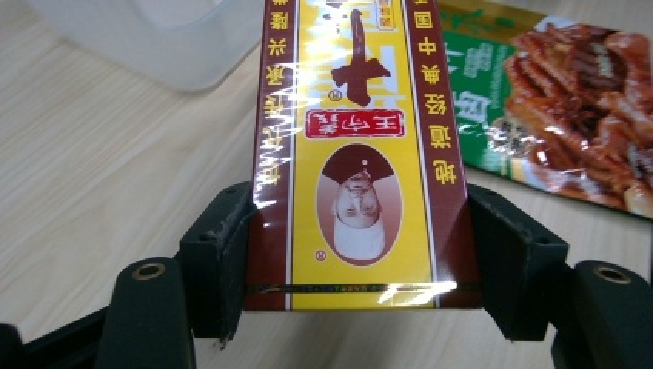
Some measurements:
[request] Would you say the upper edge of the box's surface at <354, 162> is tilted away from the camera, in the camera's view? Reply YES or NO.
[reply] YES
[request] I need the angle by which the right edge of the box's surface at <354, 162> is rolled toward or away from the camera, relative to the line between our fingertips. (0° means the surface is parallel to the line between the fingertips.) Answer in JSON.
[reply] {"direction": "none", "degrees": 0}
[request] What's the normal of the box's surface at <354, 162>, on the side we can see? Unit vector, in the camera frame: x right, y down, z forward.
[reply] x=0.00, y=-0.32, z=-0.95
